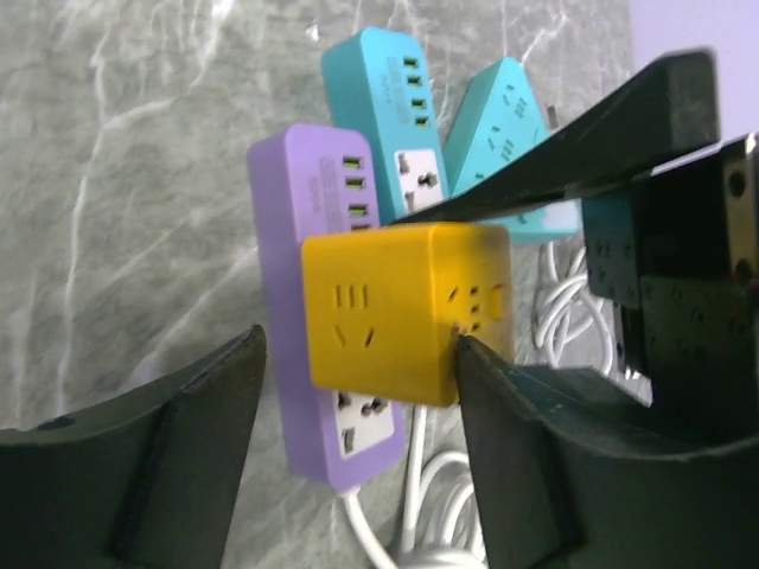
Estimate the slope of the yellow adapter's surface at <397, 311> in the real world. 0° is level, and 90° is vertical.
84 degrees.

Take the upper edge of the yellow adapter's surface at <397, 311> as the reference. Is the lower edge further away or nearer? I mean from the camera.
Further away.

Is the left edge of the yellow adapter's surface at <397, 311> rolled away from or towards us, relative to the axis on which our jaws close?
Away from us.

